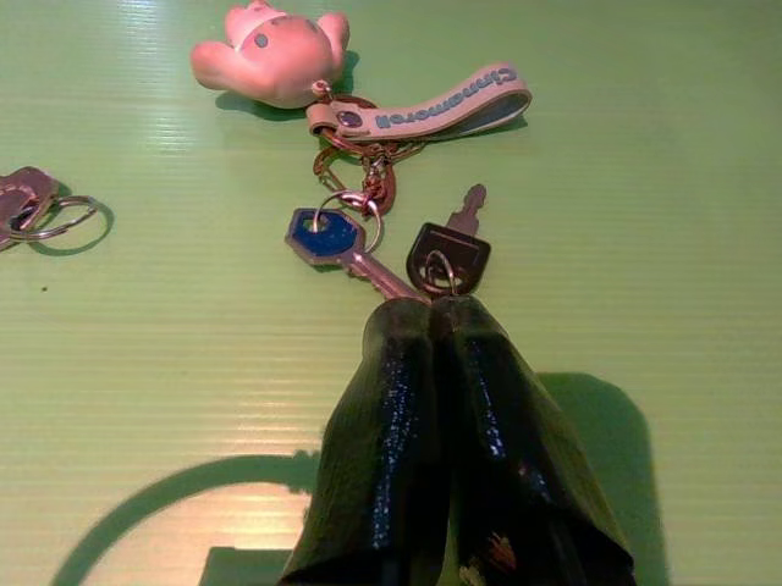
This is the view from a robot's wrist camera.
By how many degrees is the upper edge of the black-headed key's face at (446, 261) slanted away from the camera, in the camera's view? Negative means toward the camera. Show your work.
Normal (right, down, forward): x=-0.01, y=-0.45, z=-0.89
Result: 30
